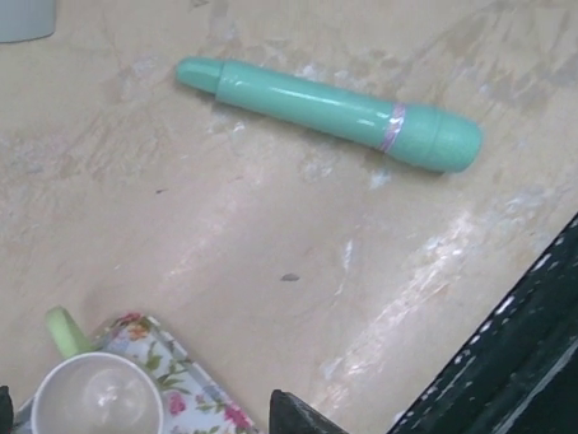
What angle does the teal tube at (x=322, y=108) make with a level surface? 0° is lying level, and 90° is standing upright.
4°
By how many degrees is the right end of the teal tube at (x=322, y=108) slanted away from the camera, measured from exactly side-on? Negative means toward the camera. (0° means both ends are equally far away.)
4
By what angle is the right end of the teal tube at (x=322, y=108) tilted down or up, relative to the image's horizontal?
16° down
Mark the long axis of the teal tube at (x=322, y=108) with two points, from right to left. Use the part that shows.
(x=478, y=152) and (x=177, y=67)
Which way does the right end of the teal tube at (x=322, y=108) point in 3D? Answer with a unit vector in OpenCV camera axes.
[0.95, 0.30, 0.07]
